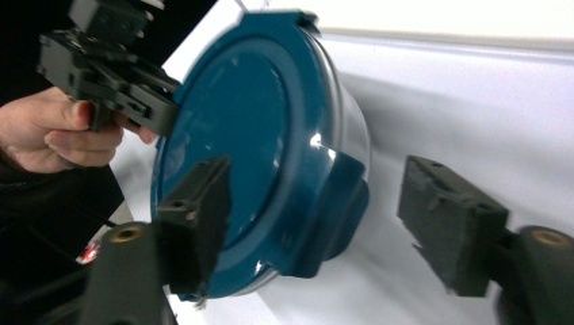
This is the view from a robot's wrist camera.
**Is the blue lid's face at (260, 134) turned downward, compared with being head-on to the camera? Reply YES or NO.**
NO

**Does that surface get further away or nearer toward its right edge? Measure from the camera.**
nearer

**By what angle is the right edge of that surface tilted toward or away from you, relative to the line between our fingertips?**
toward by 44°

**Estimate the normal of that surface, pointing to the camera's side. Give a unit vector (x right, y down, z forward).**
[-0.69, -0.22, -0.69]

